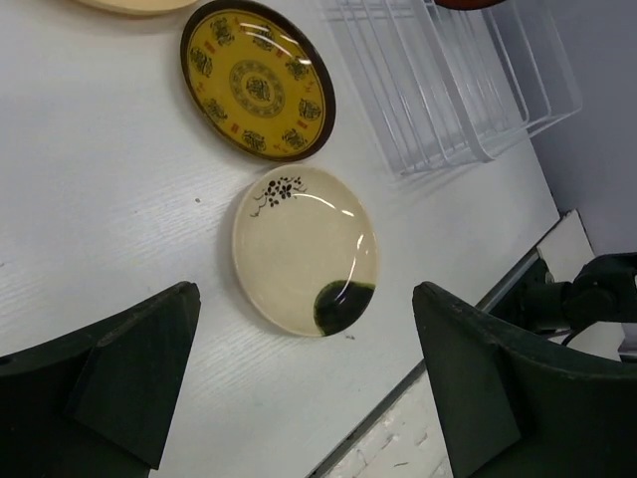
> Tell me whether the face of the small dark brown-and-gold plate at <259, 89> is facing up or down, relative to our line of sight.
Up.
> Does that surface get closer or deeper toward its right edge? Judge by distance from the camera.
Deeper.
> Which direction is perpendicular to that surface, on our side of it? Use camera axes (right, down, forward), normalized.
x=0.58, y=-0.18, z=-0.79
